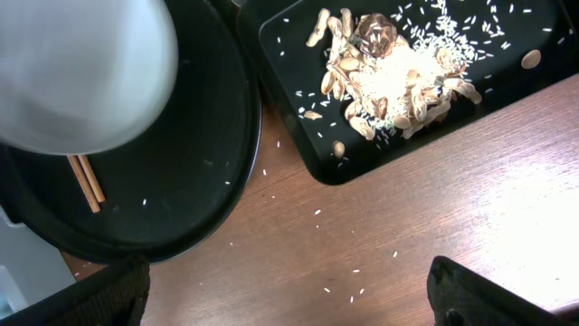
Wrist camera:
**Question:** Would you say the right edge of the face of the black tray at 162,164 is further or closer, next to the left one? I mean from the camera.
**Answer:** Closer

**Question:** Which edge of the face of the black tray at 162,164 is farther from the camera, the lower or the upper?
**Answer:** Lower

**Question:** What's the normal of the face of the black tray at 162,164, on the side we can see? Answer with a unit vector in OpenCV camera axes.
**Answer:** x=-0.17, y=0.13, z=-0.98

